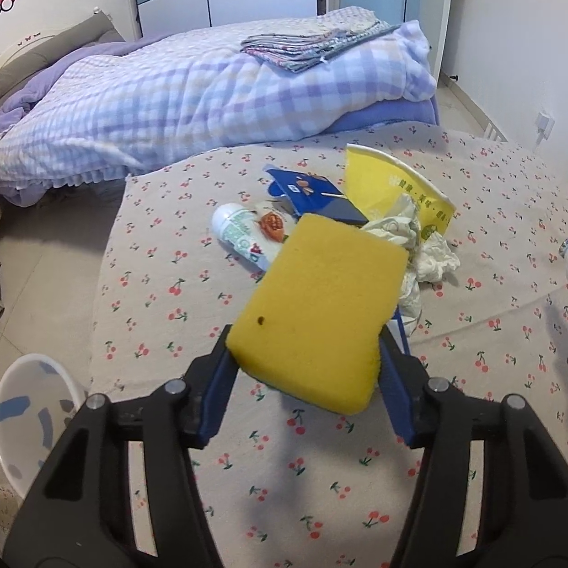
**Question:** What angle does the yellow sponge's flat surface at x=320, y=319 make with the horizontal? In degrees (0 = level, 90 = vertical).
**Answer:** 4°

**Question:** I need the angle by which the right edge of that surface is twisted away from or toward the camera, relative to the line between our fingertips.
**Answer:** Away from the camera by 3°

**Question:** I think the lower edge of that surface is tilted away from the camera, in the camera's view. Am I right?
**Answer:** Nope

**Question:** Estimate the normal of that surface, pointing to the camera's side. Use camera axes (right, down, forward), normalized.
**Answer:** x=0.00, y=-0.51, z=-0.86

